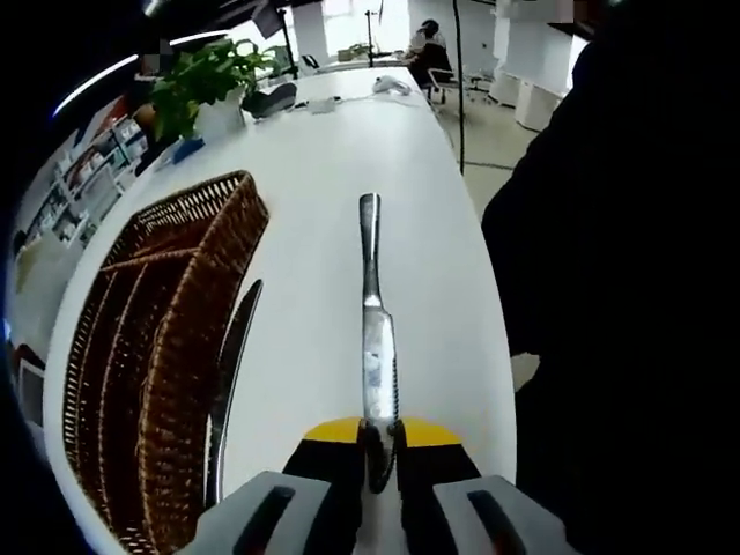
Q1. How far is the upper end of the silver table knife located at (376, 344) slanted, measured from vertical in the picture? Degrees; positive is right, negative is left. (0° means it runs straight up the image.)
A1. -3

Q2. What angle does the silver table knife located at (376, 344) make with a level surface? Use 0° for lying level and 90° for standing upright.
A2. 0°

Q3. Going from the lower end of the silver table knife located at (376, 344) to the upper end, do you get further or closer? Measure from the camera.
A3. further

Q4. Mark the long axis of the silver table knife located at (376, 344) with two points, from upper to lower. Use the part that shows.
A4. (369, 193) and (386, 492)

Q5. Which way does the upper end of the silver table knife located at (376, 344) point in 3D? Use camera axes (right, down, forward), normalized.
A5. [-0.03, -0.81, 0.58]

